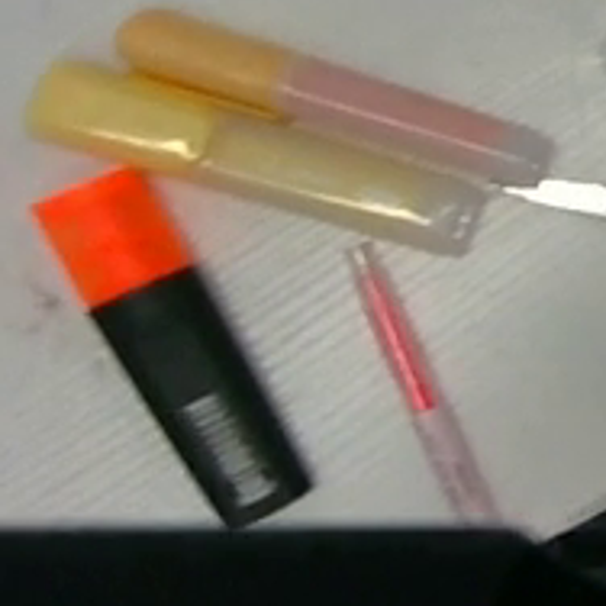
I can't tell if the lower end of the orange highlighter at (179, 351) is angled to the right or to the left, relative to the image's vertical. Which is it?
to the right
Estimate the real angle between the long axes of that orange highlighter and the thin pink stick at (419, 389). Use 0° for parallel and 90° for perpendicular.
5°
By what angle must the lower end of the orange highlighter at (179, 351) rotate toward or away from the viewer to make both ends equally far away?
turn it away from the viewer by 2°
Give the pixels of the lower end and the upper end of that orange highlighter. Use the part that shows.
(274, 512) and (81, 182)
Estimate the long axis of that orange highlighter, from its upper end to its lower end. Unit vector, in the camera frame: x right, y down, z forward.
[0.46, 0.89, -0.03]
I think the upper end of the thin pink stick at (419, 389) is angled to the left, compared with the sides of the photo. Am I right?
yes
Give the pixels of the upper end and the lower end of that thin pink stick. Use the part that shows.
(356, 248) and (482, 529)
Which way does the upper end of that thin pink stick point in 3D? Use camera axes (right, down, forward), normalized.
[-0.38, -0.92, 0.04]
